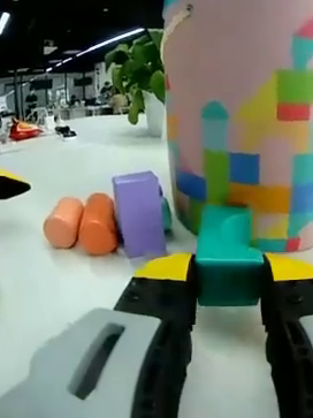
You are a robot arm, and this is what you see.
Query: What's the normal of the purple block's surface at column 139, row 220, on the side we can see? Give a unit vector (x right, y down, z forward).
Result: [0.18, 0.40, -0.90]
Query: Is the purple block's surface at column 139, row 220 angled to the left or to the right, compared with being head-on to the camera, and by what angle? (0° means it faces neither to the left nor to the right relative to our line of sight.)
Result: 8 deg to the right
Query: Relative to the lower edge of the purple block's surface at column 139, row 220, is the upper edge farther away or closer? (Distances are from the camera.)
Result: closer
